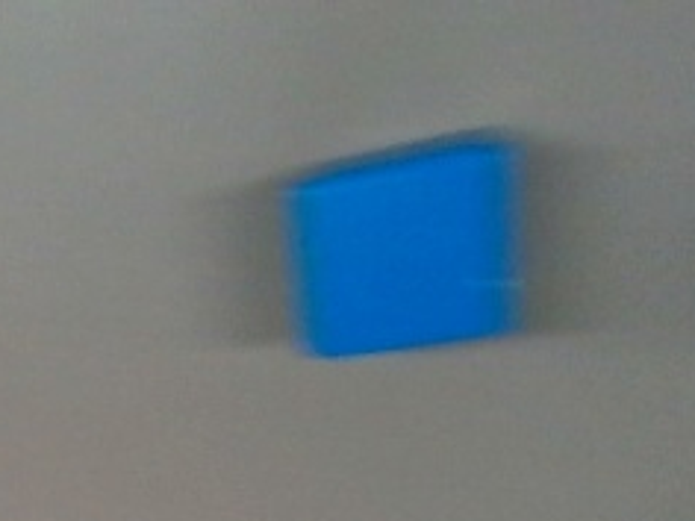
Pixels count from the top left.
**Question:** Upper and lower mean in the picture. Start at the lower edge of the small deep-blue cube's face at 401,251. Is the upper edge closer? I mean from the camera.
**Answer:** Yes

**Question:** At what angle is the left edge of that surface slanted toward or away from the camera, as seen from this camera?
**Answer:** 1 degree away

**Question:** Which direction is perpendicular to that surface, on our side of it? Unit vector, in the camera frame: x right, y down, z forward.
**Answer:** (-0.06, 0.17, -0.98)

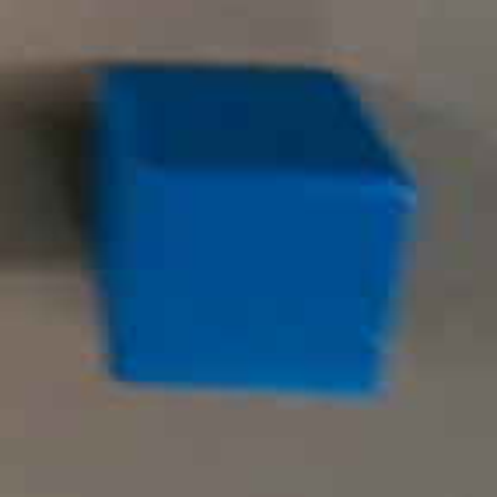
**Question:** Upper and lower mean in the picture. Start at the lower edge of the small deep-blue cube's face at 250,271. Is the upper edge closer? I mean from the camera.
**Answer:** Yes

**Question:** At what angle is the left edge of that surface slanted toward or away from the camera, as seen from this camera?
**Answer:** 13 degrees toward

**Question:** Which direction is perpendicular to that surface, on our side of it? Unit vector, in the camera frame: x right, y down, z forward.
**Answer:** (0.19, 0.51, -0.84)

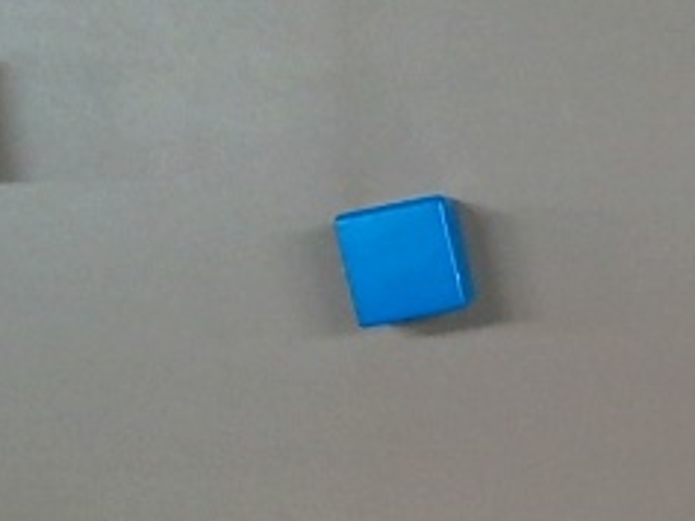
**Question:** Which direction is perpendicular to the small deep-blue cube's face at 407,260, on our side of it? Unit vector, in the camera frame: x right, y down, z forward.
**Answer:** (-0.19, 0.03, -0.98)

